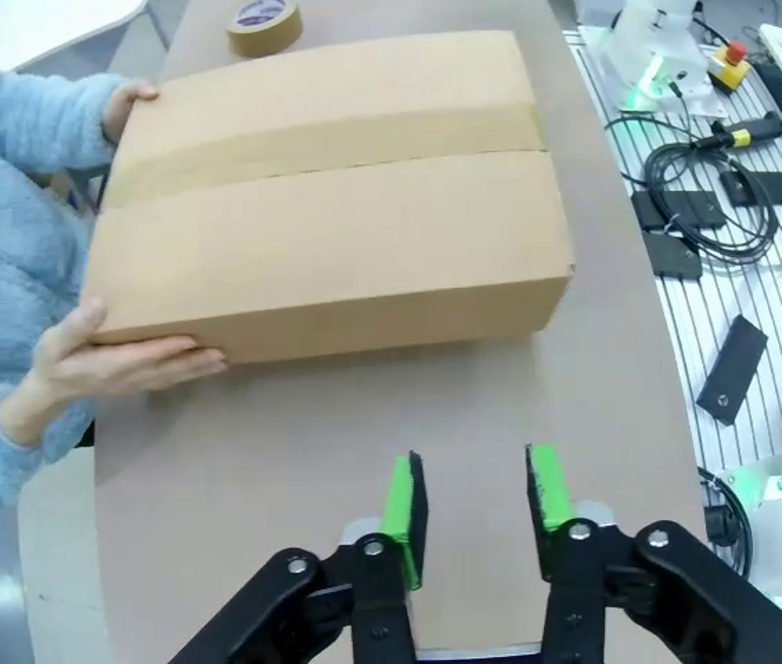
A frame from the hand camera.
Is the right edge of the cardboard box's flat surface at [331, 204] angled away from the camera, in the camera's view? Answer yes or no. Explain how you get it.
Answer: Normal (right, down, forward): (-0.10, -0.33, -0.94)
Result: No
